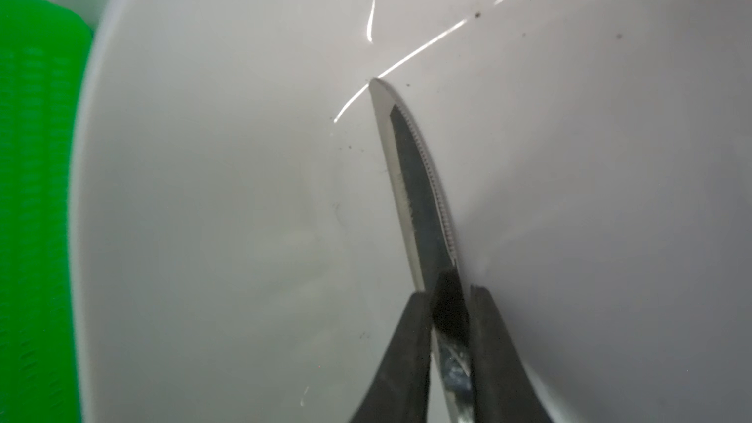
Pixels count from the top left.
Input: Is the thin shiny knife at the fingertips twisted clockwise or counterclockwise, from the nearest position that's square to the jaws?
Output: counterclockwise
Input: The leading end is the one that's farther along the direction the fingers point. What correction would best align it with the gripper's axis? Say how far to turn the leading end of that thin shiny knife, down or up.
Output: turn it down by 47°
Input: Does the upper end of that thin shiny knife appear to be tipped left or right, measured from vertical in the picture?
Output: left
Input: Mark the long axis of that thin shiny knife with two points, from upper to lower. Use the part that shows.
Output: [385, 76] and [474, 421]
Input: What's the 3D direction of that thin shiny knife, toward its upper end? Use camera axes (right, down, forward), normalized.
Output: (-0.26, -0.96, 0.08)
